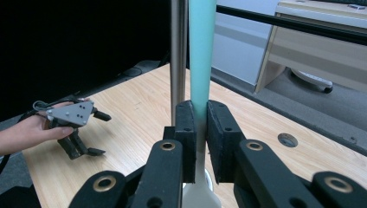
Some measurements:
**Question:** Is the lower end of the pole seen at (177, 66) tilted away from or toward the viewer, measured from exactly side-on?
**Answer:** Away from the viewer

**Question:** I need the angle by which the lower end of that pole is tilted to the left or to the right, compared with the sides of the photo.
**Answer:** 2 degrees to the left

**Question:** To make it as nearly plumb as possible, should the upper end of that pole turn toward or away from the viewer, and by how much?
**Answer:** Turn it 1 degree away from the viewer

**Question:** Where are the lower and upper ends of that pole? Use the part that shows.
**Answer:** (175, 126) and (180, 0)

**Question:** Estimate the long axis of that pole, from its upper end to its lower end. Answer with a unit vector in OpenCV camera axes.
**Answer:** [-0.05, 0.77, 0.64]

